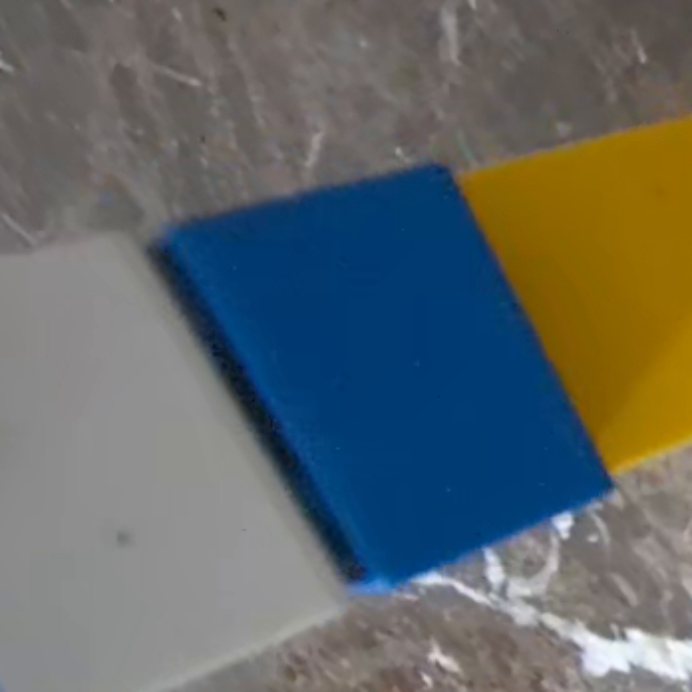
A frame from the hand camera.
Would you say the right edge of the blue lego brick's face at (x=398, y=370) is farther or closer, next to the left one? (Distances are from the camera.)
farther
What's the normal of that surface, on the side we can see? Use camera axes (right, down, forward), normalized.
[0.33, -0.16, -0.93]
